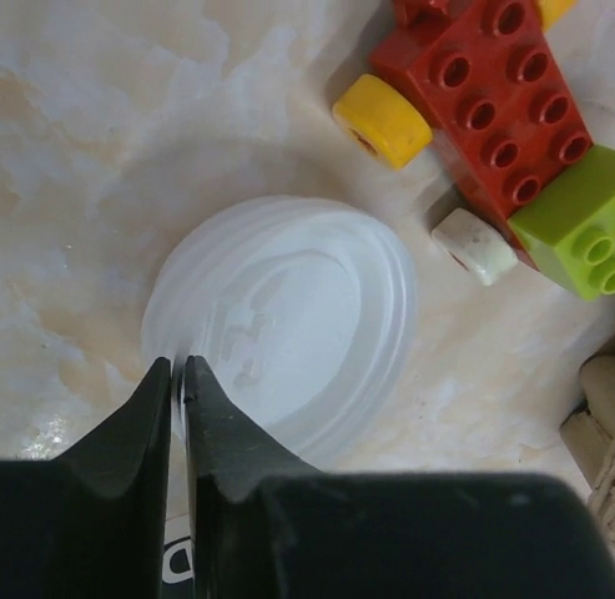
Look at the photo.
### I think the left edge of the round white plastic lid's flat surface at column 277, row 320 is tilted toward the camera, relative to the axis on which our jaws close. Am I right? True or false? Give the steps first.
Normal (right, down, forward): x=0.49, y=0.44, z=-0.75
Line between the fingertips: x=0.97, y=0.00, z=0.23
Result: true

